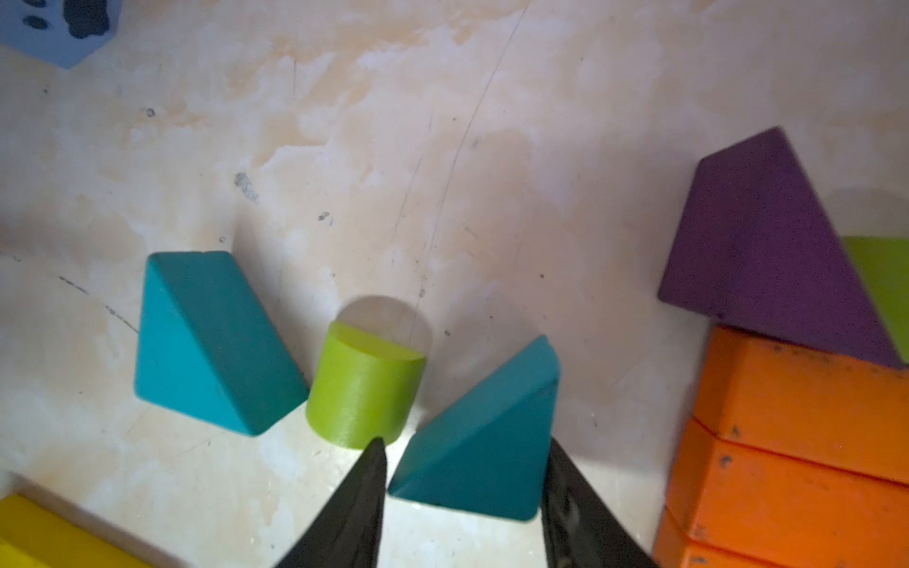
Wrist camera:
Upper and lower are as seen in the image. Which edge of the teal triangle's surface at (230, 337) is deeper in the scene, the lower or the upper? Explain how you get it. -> Normal (right, down, forward): x=0.83, y=-0.52, z=-0.19
Result: The upper edge.
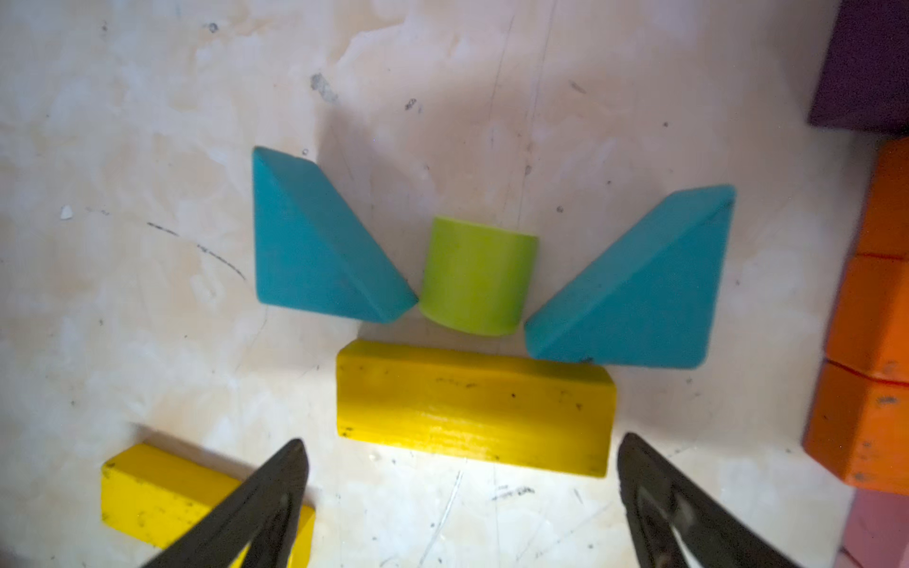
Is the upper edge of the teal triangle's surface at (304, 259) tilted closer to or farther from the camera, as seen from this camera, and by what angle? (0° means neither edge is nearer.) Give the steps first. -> Normal (right, down, forward): x=-0.16, y=0.16, z=-0.97
Result: Closer to the camera by 7°.
